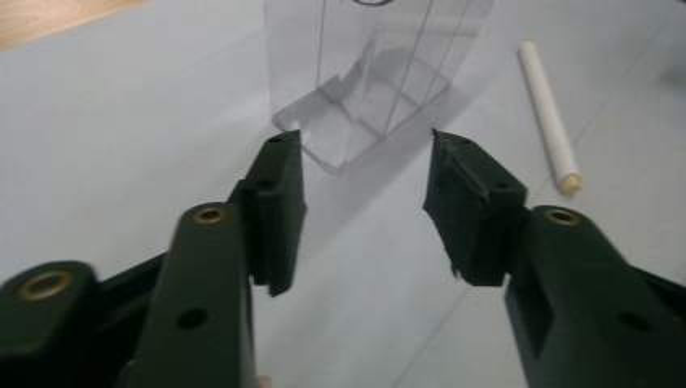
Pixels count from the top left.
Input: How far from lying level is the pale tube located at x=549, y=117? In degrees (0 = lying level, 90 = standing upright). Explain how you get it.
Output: Ends: lower x=572, y=194; upper x=525, y=41
Axis, upper to lower (right, down, forward): [-0.10, 0.83, -0.55]
Up: [0.13, -0.53, -0.84]
Result: 0 degrees.
